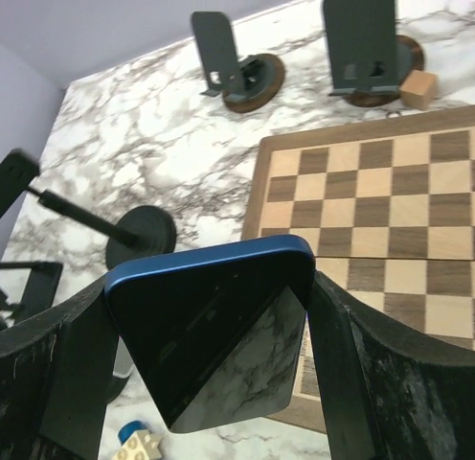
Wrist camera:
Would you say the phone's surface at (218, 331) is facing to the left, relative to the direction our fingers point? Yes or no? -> No.
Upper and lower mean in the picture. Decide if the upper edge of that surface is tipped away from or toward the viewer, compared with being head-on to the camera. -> Toward.
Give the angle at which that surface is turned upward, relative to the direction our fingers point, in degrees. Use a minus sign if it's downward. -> 11
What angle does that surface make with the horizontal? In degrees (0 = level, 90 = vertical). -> 75 degrees.
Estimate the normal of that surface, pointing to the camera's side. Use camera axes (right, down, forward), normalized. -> (0.19, 0.61, -0.77)
